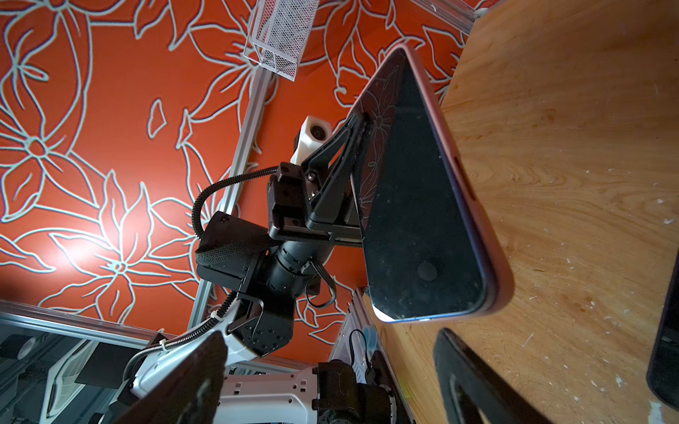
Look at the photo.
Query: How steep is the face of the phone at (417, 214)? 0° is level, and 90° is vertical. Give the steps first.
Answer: Normal (right, down, forward): [-0.90, -0.07, -0.43]
Up: [-0.92, -0.31, -0.25]
Result: 17°
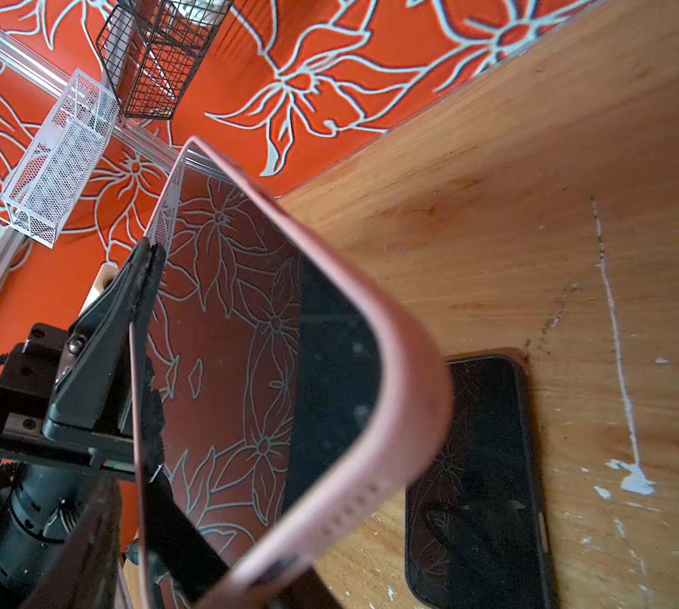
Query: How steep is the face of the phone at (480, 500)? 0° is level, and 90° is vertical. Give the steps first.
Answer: Normal (right, down, forward): [-0.65, -0.44, -0.62]
Up: [-0.65, -0.46, -0.60]
Result: 1°
